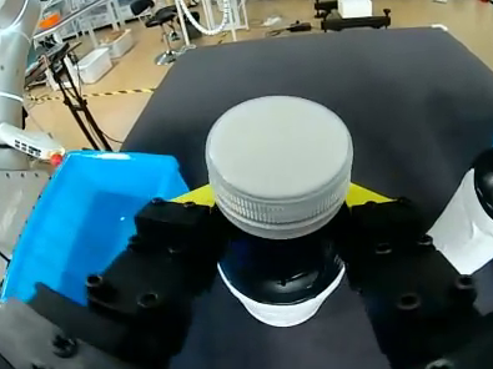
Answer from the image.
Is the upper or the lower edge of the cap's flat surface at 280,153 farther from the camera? upper
